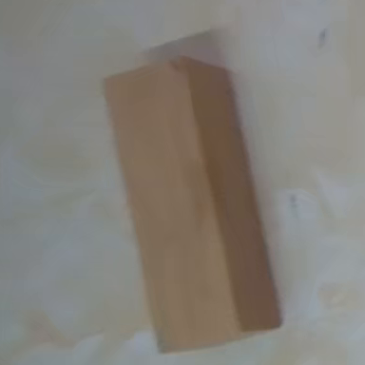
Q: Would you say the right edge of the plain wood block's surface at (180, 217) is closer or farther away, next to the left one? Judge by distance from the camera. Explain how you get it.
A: Normal (right, down, forward): (-0.73, -0.09, -0.67)
Result: closer
